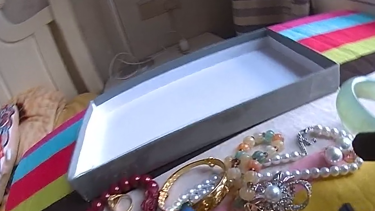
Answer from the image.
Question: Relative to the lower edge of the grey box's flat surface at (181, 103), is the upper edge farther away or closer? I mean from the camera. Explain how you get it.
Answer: Normal (right, down, forward): [-0.34, -0.80, -0.50]
Result: Farther away

